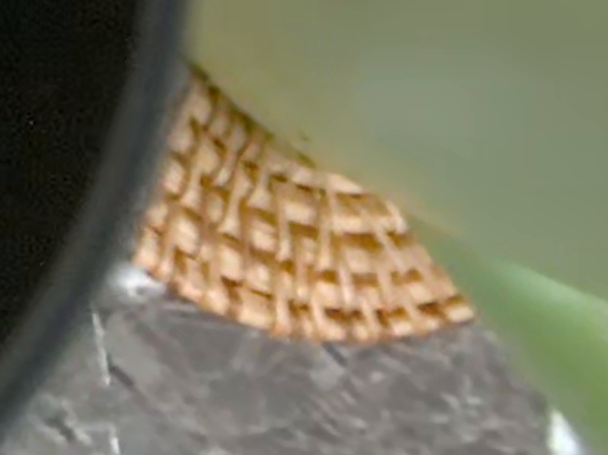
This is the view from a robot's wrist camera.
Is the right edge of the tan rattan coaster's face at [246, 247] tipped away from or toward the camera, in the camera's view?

Away.

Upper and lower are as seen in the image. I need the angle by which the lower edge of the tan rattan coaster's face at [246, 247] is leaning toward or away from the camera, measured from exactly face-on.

Away by 12°.

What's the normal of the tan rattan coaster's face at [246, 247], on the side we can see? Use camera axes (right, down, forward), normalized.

(0.64, 0.15, -0.76)

